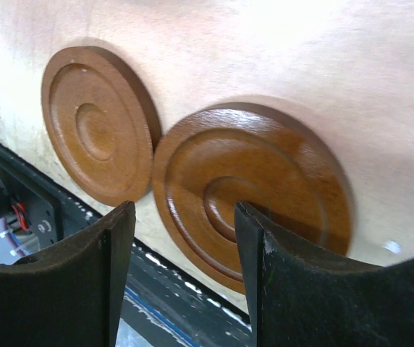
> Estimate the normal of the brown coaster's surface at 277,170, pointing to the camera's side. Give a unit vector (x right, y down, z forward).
x=-0.50, y=0.39, z=-0.77
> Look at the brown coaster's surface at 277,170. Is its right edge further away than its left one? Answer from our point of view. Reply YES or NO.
NO
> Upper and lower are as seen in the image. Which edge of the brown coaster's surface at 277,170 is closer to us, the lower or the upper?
Upper
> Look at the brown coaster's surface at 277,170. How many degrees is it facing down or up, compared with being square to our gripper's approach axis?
22 degrees up
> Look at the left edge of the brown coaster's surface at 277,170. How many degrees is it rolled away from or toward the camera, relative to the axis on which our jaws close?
34 degrees away
